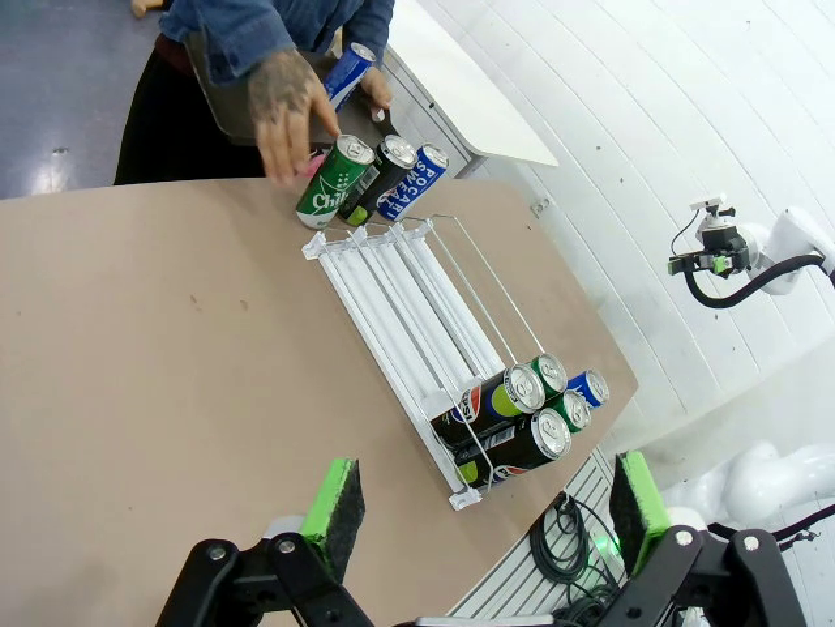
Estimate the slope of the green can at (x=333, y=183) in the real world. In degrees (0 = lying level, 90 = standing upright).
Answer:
88 degrees
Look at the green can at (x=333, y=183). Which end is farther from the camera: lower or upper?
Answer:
the lower end
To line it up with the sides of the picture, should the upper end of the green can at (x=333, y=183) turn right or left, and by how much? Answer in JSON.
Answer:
{"turn": "left", "degrees": 34}
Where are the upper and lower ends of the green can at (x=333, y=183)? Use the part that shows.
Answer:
(x=362, y=141) and (x=305, y=225)
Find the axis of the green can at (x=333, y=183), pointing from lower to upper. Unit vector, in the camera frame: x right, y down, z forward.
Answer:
[0.57, -0.52, -0.64]
